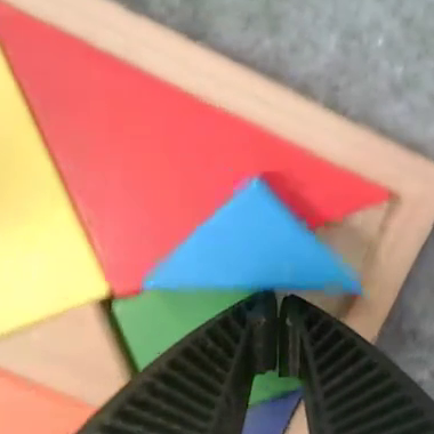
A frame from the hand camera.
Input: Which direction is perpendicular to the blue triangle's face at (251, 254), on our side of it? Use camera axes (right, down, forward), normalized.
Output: (-0.15, 0.23, -0.96)
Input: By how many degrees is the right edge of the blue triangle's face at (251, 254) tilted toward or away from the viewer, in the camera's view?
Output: 5 deg toward the viewer
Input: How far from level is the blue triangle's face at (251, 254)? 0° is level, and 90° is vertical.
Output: 4 deg
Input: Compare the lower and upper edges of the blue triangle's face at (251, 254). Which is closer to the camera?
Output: the upper edge
